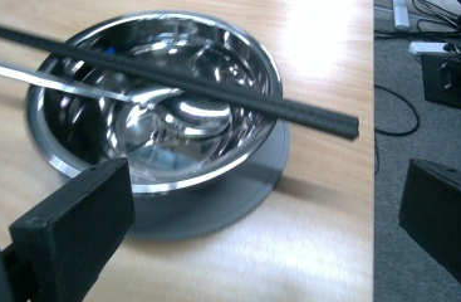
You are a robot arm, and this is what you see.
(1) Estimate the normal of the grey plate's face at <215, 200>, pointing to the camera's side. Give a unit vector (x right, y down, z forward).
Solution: (0.04, -0.52, -0.85)
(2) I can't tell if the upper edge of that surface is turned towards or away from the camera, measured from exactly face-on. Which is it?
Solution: away from the camera
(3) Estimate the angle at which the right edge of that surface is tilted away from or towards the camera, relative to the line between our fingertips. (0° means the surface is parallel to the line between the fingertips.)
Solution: away from the camera by 4°
